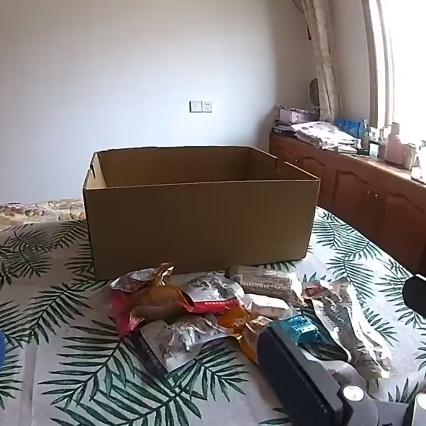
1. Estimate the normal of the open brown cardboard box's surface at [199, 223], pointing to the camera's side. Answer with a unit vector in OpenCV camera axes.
[0.30, 0.42, -0.86]
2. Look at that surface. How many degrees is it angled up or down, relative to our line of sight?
down by 28°
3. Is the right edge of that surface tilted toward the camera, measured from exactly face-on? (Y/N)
N
